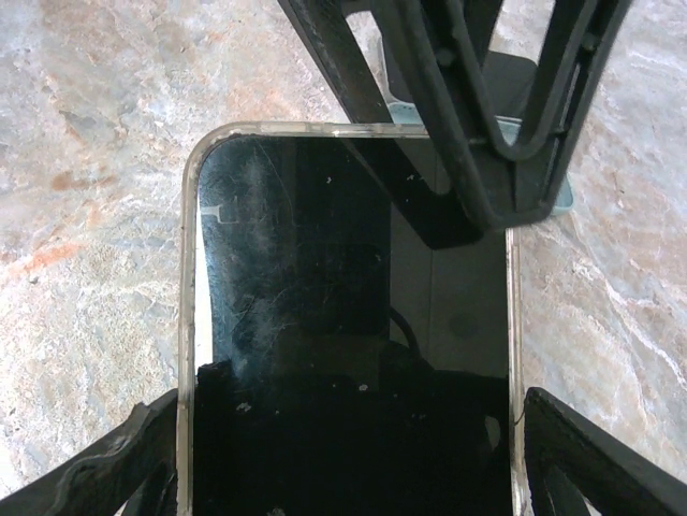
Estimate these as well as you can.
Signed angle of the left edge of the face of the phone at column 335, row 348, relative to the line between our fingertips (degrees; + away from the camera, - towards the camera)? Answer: -6
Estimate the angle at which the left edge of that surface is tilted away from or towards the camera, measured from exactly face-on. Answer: 3° towards
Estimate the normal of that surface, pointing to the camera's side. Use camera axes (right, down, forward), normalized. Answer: (0.07, -0.07, -1.00)
